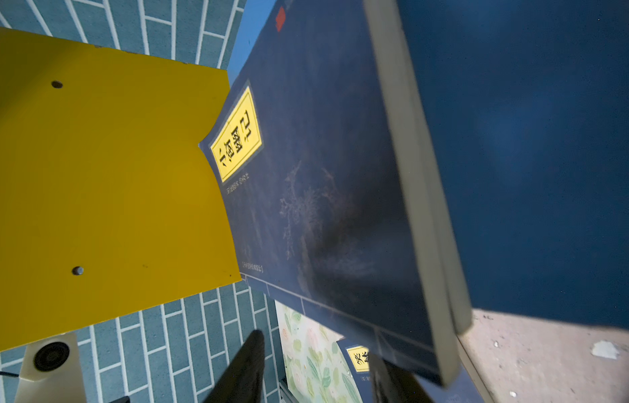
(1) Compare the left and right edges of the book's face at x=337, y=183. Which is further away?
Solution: the left edge
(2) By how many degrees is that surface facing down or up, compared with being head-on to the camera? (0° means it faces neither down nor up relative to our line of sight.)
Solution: down by 10°
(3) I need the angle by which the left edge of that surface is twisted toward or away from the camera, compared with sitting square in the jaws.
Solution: away from the camera by 55°
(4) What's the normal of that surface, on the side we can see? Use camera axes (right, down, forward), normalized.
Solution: [-0.81, 0.16, -0.56]
